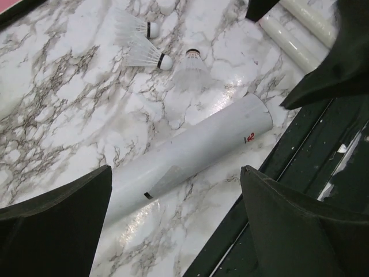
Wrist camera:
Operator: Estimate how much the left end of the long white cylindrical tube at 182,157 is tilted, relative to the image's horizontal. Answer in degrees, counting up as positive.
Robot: -32
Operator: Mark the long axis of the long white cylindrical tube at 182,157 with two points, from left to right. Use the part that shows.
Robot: 95,210 and 265,106
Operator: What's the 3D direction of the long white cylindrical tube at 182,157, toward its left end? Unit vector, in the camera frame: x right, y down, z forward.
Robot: [-0.85, 0.52, -0.03]
